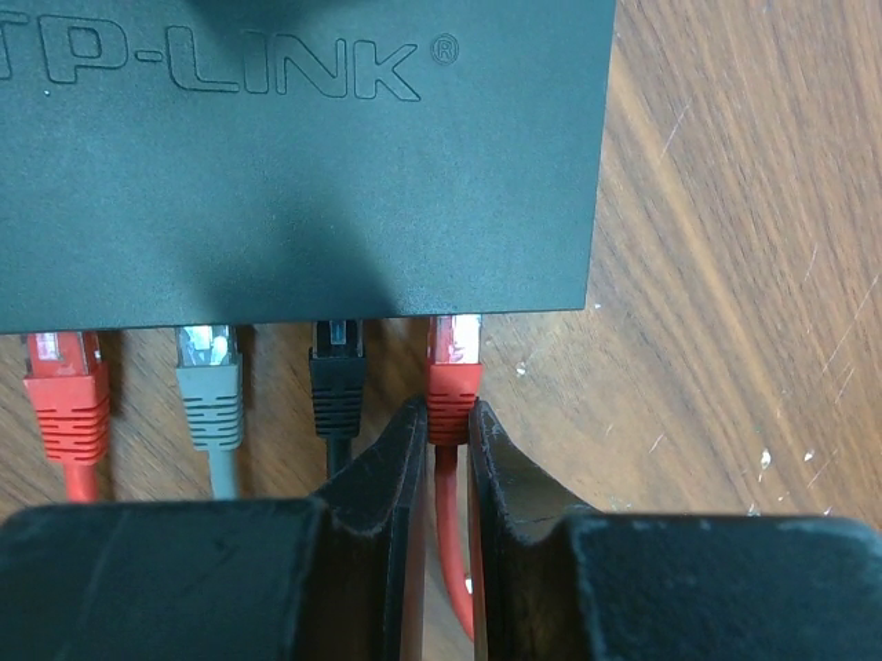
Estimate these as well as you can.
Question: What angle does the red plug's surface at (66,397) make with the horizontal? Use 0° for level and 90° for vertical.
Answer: 1°

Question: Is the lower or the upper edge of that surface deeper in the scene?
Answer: Lower

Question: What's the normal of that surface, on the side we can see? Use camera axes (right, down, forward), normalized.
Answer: (0.20, 0.31, -0.93)

